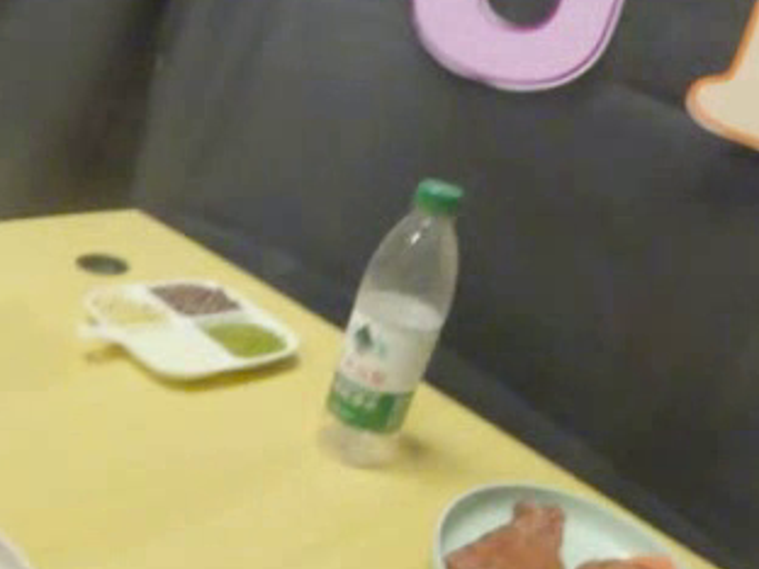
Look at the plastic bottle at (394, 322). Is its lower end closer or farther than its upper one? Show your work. Ends: lower (346, 462); upper (443, 181)
Axis, upper to lower (right, down, forward): (-0.27, 0.94, 0.23)
Result: Farther.
